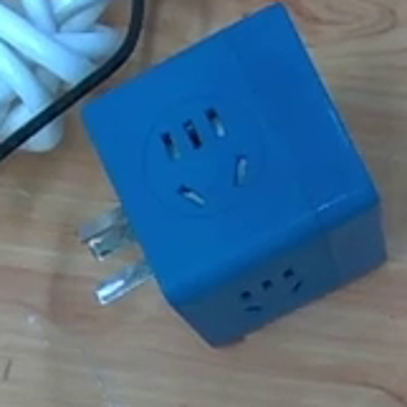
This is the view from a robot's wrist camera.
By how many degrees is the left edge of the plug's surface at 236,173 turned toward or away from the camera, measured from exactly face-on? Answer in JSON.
{"direction": "away", "degrees": 10}
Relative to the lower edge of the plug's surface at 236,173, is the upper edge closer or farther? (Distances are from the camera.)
Farther.
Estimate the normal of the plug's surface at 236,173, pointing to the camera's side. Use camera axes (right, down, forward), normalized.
[-0.20, -0.34, -0.92]
